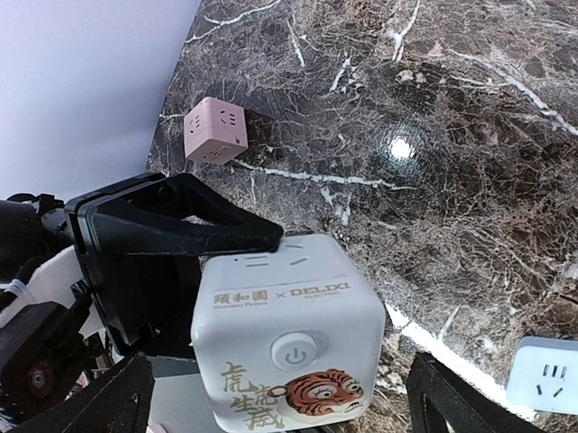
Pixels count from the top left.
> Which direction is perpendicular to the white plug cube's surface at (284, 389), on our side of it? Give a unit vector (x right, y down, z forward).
x=0.14, y=0.28, z=-0.95
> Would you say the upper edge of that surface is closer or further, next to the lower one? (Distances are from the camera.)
closer
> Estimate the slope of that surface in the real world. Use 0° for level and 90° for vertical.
54°
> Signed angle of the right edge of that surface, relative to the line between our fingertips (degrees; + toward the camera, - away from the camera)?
-7
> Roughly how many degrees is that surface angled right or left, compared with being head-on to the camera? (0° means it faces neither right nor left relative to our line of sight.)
right by 10°
